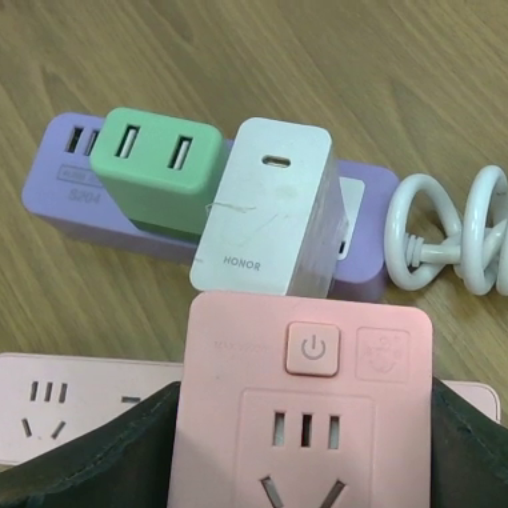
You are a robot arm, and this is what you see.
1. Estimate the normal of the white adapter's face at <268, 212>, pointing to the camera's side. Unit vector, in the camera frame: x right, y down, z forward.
(-0.20, -0.34, -0.92)
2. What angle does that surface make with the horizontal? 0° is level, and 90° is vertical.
2°
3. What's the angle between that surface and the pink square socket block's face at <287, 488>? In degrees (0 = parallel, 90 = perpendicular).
10°
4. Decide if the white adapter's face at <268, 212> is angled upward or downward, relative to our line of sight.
up
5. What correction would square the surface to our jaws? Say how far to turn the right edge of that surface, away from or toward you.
turn it away from me by 4°
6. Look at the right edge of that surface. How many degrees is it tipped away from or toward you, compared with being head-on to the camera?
toward by 11°
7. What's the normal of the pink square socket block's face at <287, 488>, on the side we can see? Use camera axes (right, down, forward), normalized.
(-0.03, -0.30, -0.95)
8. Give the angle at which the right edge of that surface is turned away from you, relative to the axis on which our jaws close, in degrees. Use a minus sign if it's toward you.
6
